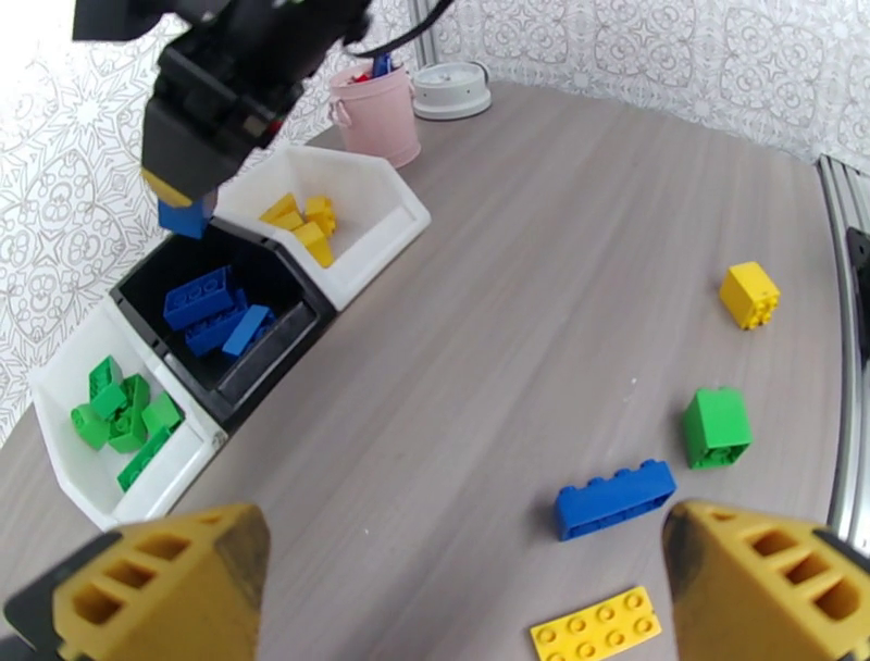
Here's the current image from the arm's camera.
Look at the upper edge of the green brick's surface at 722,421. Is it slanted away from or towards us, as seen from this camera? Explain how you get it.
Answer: Normal (right, down, forward): [-0.15, -0.65, -0.75]
Result: Away
